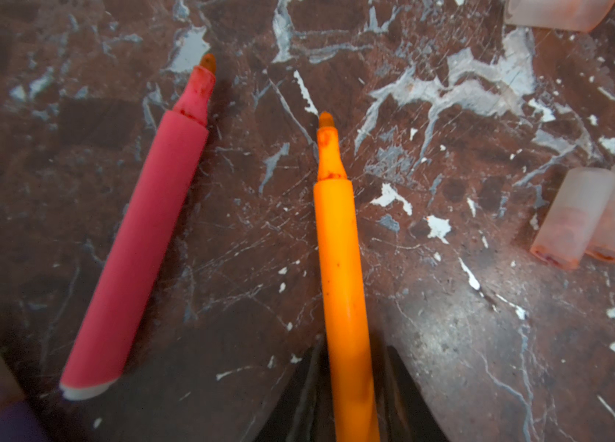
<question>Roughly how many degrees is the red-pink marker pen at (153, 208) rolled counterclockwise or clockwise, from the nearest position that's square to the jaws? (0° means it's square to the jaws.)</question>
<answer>22° clockwise.</answer>
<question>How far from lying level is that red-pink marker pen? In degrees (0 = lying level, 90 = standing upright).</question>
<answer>1°.</answer>
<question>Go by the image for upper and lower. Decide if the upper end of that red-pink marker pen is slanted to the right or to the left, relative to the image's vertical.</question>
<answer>To the right.</answer>
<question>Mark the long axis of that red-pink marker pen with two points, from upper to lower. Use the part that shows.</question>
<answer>(212, 55) and (80, 399)</answer>
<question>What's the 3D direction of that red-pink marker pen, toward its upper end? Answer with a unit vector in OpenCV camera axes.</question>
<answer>x=0.33, y=-0.94, z=0.01</answer>
